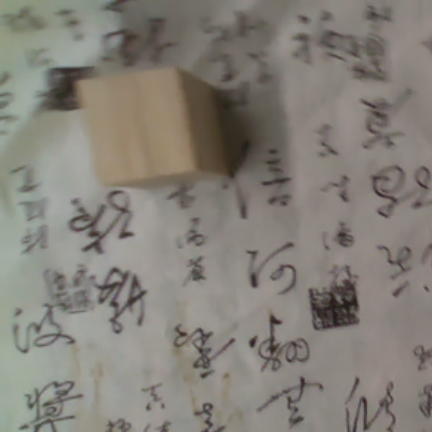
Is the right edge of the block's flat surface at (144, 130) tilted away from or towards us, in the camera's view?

Towards.

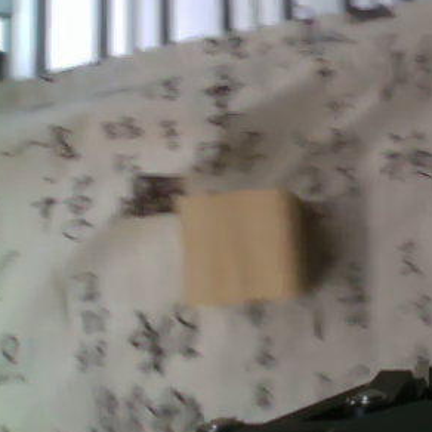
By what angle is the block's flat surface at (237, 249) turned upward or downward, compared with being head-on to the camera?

4 deg up.

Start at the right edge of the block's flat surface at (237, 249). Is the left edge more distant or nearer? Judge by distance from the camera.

More distant.

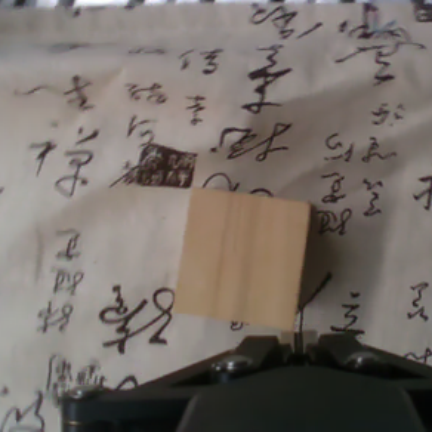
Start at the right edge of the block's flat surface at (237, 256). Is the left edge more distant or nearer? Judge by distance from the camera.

More distant.

